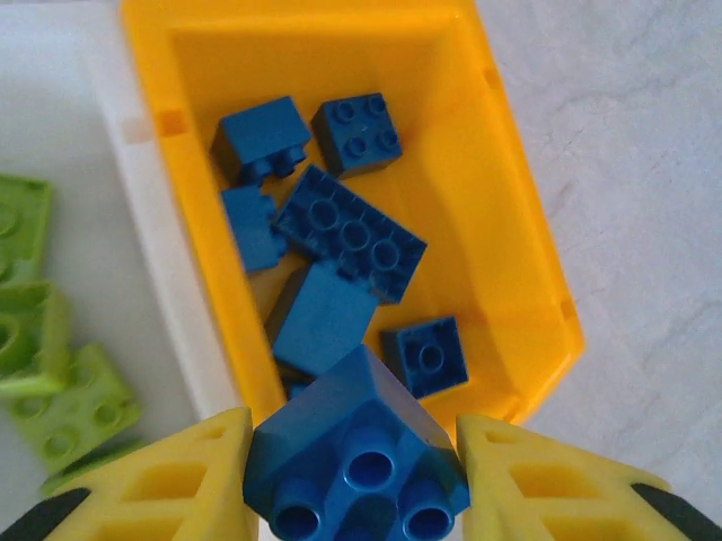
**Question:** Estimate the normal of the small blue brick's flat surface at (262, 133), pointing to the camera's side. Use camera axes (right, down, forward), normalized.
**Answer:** (0.44, -0.10, -0.89)

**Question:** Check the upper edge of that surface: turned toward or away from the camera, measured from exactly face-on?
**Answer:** Away from the camera

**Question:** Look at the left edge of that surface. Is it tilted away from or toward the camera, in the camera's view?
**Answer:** Toward the camera

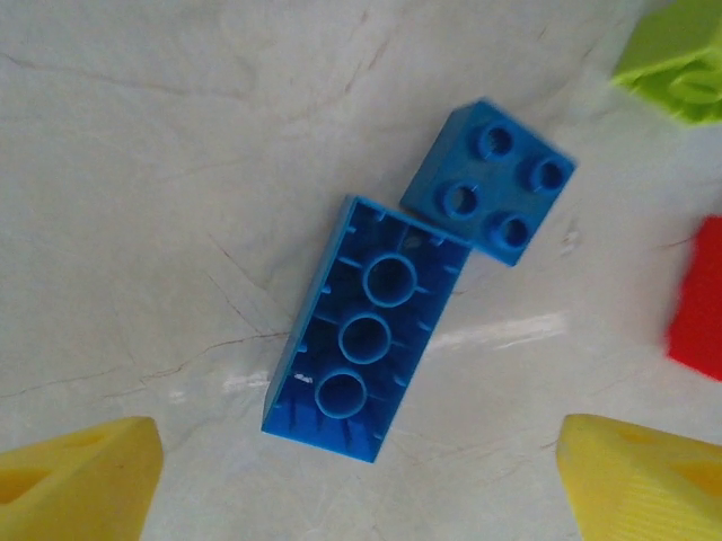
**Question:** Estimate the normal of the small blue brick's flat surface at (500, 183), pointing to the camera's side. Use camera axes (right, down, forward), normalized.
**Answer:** (0.15, 0.17, -0.97)

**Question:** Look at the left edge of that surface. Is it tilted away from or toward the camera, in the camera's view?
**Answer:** Toward the camera

